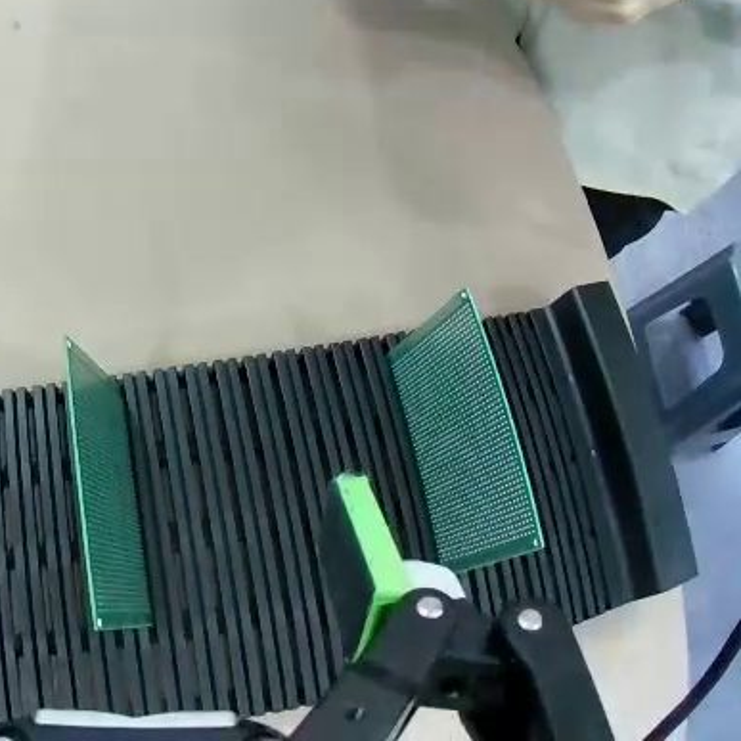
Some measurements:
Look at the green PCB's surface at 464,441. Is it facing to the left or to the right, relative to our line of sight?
left
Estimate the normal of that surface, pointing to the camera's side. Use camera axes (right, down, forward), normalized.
(-0.85, 0.06, -0.52)
